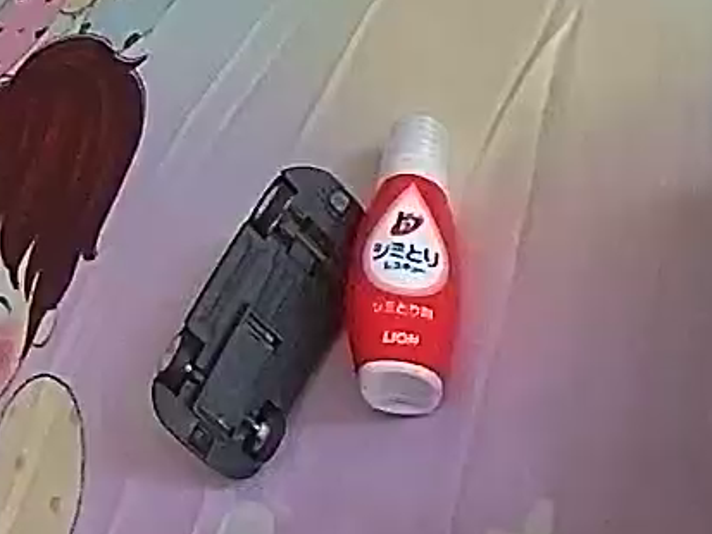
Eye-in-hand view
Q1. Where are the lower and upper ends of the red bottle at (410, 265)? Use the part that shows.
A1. (412, 415) and (419, 115)

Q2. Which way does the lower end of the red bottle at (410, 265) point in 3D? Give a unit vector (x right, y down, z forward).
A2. (-0.08, 0.81, -0.58)

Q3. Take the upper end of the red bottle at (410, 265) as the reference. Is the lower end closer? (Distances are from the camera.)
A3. yes

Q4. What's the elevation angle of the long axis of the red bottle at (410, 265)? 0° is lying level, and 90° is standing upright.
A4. 1°

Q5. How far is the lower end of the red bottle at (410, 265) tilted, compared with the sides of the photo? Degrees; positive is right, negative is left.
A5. -1

